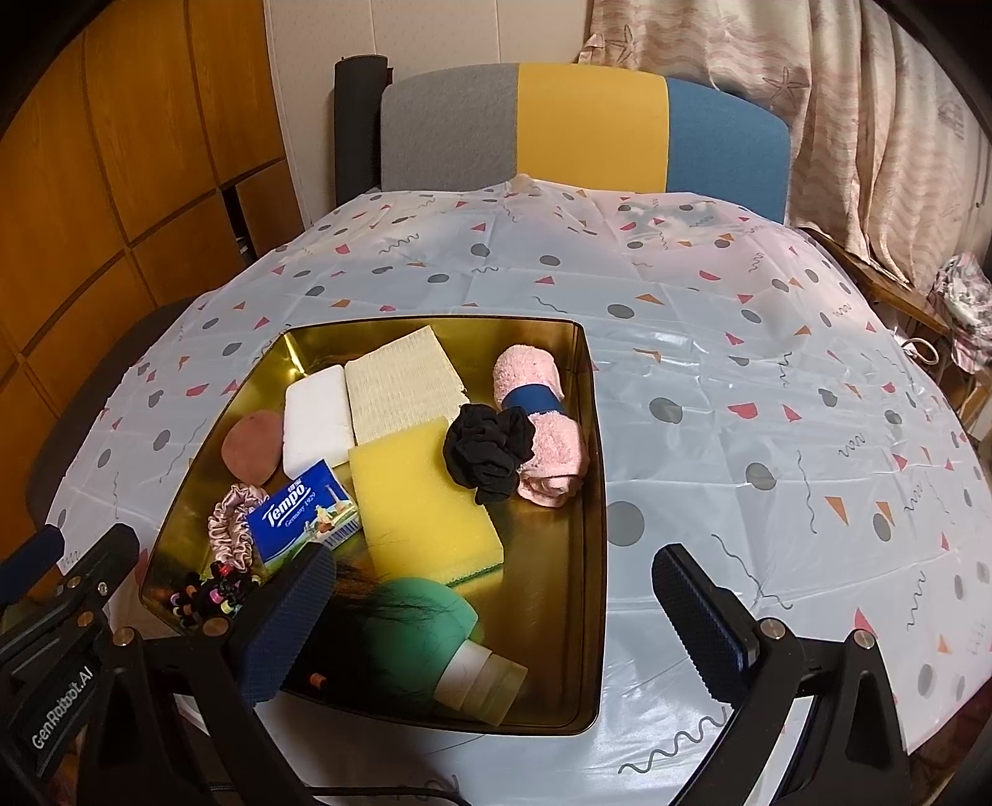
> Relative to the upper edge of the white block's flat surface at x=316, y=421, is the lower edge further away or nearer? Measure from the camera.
Nearer
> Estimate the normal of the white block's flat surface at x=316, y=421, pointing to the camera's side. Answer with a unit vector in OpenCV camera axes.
(-0.07, -0.65, -0.76)
